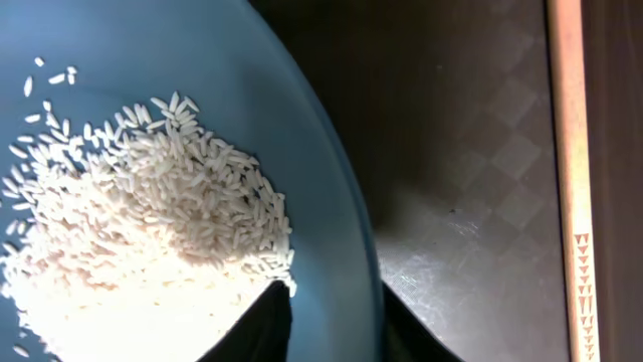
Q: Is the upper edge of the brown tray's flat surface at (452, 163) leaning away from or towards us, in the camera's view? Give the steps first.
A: Normal (right, down, forward): (-0.08, 0.19, -0.98)
Result: Towards
